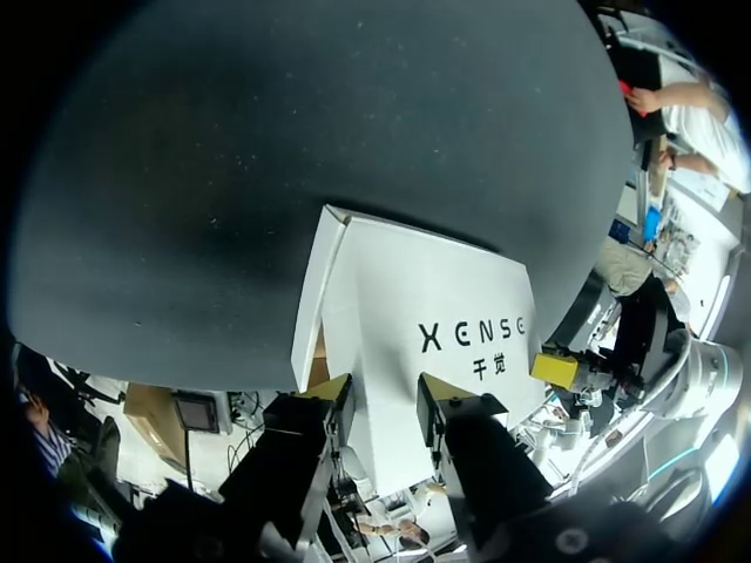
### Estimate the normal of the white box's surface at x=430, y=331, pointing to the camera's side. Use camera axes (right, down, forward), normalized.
x=0.52, y=-0.24, z=-0.82

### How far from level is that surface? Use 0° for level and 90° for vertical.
44 deg

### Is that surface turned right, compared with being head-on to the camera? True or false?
True

